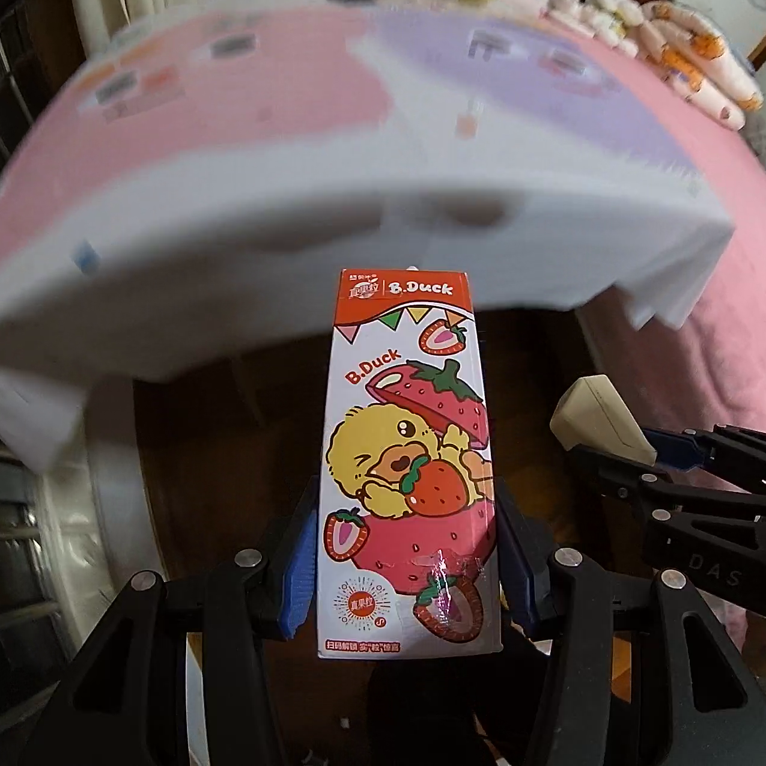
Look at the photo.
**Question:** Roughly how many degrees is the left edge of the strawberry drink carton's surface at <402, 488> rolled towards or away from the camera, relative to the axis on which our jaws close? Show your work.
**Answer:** Normal (right, down, forward): (-0.02, -0.50, -0.87)
Line between the fingertips: (1.00, 0.01, -0.05)
Result: 1 degree towards.

